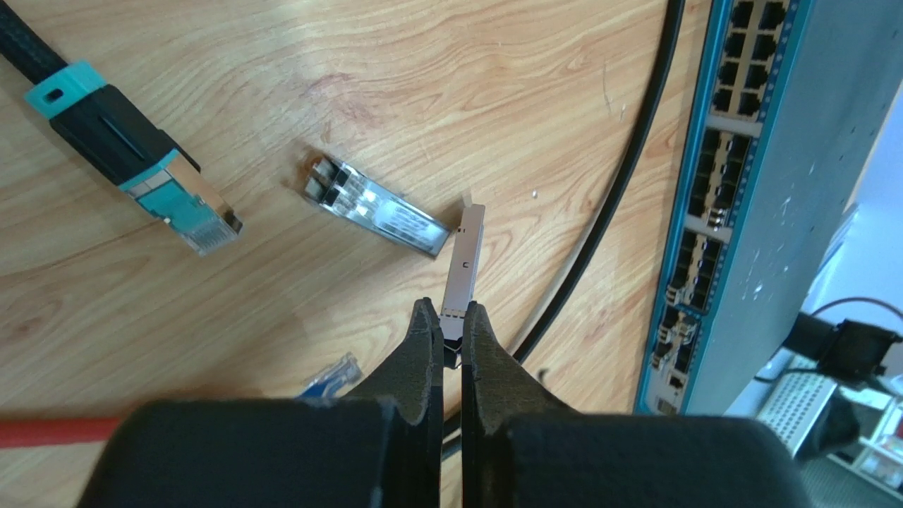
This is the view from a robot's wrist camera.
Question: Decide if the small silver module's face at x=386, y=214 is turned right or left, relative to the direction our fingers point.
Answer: right

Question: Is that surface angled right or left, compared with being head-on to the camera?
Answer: right

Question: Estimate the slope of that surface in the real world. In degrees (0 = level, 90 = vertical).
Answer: 6 degrees

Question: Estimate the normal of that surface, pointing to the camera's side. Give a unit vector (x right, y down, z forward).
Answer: x=0.66, y=0.44, z=-0.61

